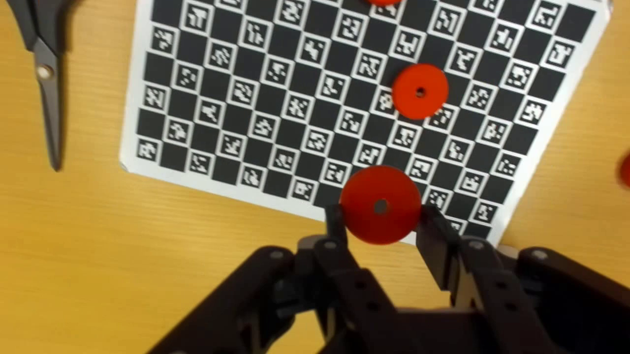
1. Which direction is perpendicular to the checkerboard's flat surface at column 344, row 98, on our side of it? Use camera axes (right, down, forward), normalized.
(-0.03, 0.31, -0.95)
